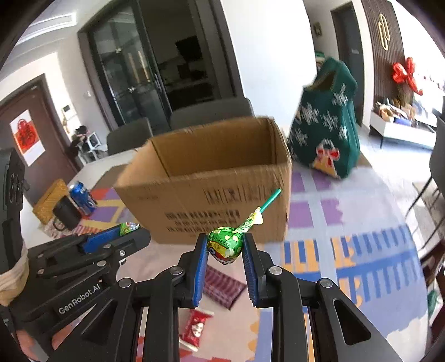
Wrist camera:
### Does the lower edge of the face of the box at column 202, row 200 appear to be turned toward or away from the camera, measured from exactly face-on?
Away from the camera.

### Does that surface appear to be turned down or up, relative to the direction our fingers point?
Down.

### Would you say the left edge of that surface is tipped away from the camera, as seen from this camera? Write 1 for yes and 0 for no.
1

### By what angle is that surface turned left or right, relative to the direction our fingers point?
6 deg left.

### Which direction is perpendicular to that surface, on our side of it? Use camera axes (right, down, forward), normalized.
x=-0.11, y=0.66, z=-0.74

